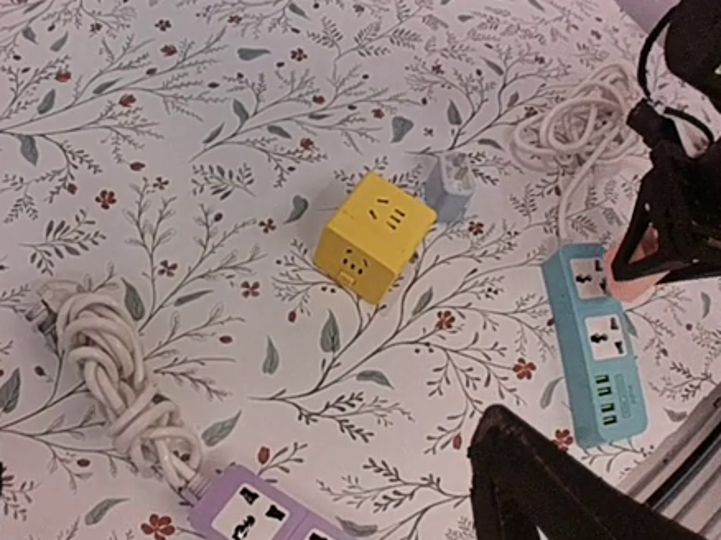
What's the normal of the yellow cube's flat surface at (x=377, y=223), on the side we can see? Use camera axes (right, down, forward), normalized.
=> (0.21, -0.43, -0.88)
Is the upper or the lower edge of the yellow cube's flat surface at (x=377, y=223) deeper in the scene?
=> Upper.
